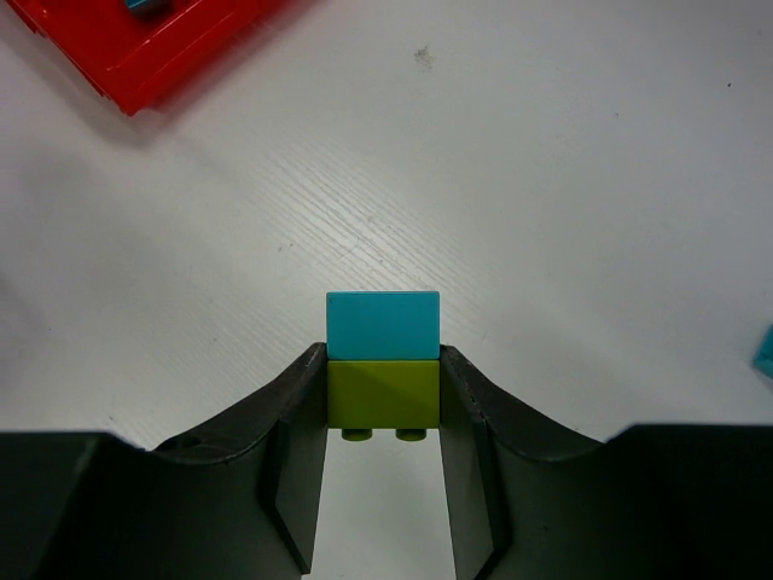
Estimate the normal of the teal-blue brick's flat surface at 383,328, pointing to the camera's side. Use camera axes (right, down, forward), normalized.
(0.00, -0.08, -1.00)
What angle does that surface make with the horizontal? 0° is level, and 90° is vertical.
13 degrees
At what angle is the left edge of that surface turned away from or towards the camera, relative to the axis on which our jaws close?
1 degree towards the camera
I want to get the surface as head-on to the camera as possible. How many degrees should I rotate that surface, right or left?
0 degrees
